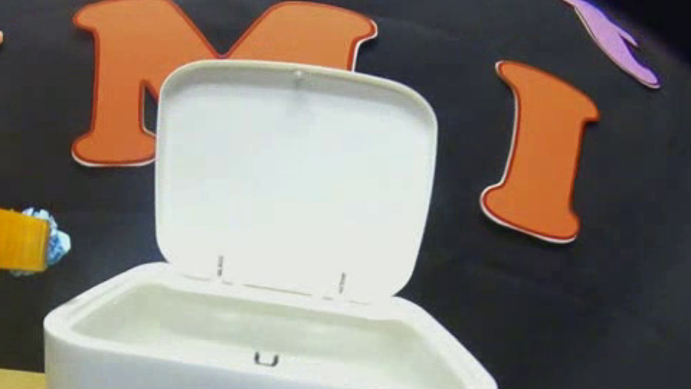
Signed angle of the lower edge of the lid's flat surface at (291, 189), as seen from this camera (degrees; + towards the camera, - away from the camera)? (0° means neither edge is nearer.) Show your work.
Normal (right, down, forward): [0.12, 0.10, -0.99]
Result: -5

